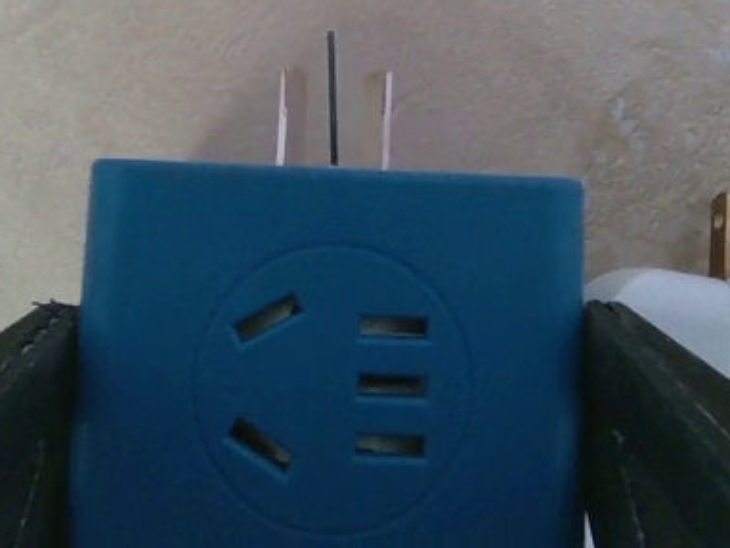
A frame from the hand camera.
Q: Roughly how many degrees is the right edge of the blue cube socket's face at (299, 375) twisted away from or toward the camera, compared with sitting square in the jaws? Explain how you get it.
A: Normal (right, down, forward): x=0.08, y=0.08, z=-0.99
Line between the fingertips: x=1.00, y=0.00, z=0.04
Result: 3 degrees away from the camera
